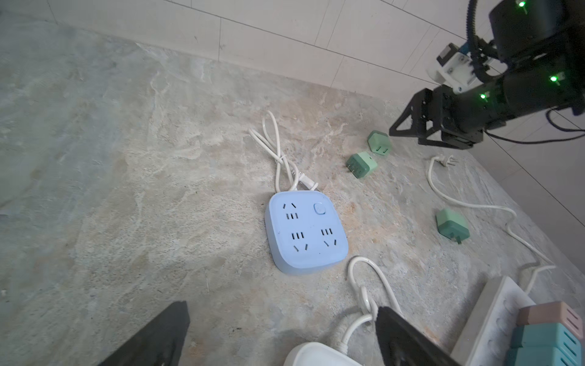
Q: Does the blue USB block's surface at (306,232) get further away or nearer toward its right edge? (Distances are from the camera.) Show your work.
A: Normal (right, down, forward): (0.34, -0.59, -0.73)
Result: further away
